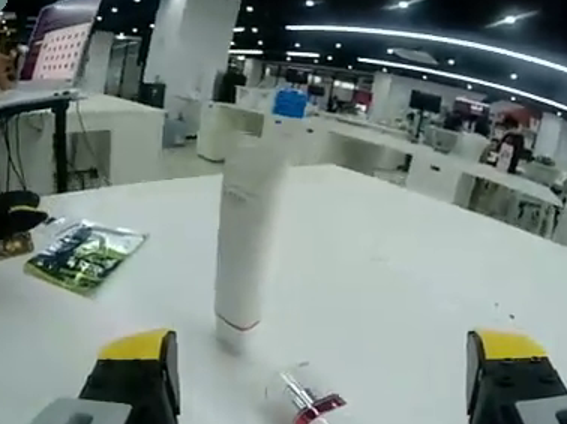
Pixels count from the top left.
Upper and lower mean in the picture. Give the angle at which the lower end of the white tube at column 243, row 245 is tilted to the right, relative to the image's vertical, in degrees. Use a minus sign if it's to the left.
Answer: -7
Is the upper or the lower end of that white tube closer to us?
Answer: Upper
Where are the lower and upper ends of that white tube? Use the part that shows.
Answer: column 234, row 351 and column 258, row 139
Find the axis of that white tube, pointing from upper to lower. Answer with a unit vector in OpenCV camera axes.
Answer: [-0.16, 0.93, 0.32]
